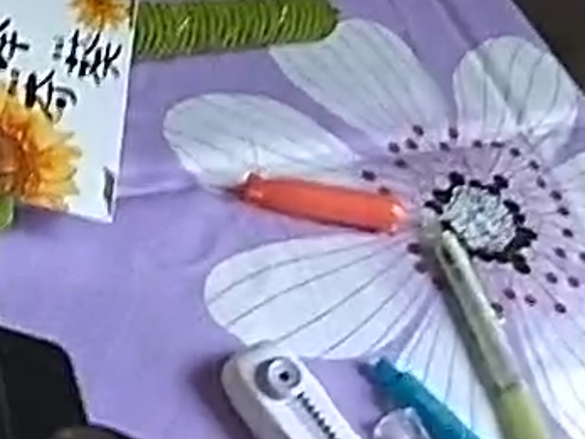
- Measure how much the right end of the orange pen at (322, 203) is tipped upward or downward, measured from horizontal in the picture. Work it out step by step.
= Ends: right (408, 217); left (235, 188)
Result: 9 deg down
